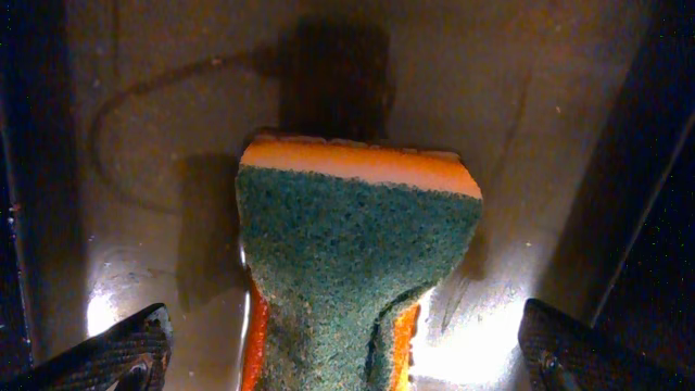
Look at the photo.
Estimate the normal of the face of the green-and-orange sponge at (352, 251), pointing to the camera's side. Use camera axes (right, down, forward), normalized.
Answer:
(0.00, 0.24, -0.97)
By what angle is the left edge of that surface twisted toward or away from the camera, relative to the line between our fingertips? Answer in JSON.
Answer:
{"direction": "none", "degrees": 0}
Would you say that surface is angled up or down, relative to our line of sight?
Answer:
down
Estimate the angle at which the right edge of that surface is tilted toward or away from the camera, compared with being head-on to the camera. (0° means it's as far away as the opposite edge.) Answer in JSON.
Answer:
{"direction": "away", "degrees": 1}
